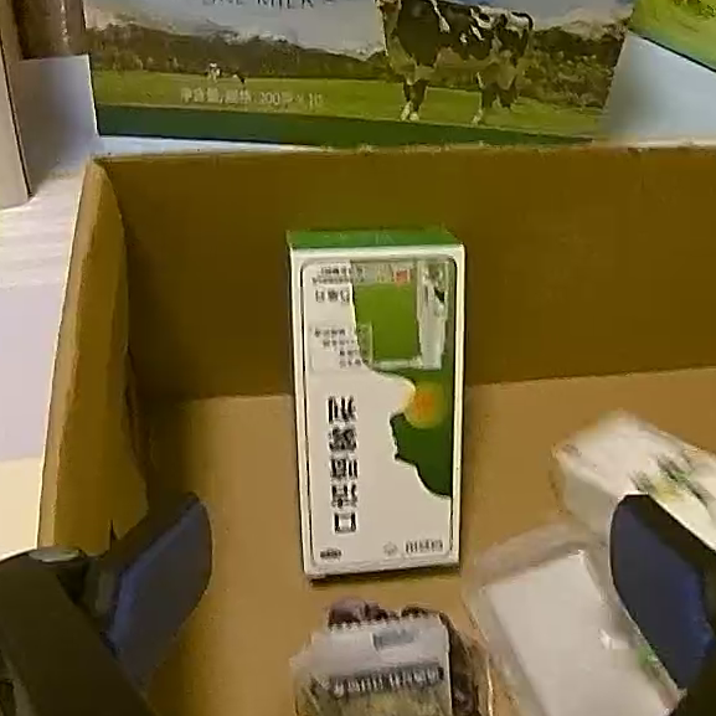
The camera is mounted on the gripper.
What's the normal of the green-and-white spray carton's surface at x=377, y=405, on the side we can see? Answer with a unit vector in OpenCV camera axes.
x=0.14, y=0.28, z=-0.95

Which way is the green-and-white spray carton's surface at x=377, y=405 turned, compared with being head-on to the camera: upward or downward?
down

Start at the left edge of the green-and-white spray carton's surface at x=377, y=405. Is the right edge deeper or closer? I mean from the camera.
deeper

